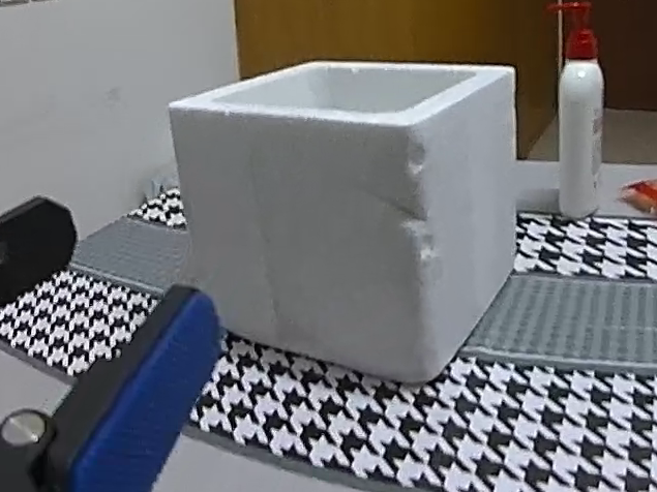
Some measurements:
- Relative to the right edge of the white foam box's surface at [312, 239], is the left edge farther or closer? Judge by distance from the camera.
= Farther
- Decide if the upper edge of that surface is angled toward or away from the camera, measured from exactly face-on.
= Toward the camera
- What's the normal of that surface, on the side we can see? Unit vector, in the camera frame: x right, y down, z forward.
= [-0.52, 0.40, -0.75]
